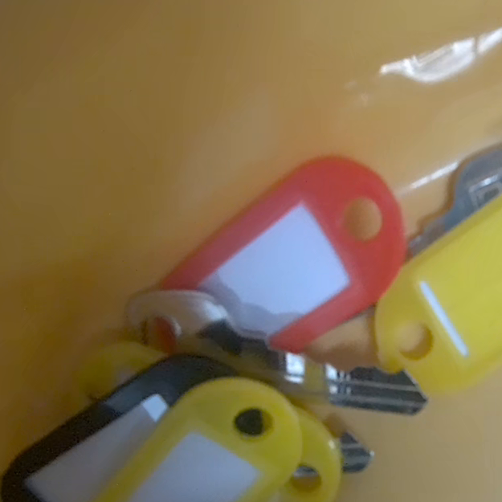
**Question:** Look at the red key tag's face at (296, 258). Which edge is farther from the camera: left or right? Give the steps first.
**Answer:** Normal (right, down, forward): x=-0.27, y=-0.03, z=-0.96
Result: Left

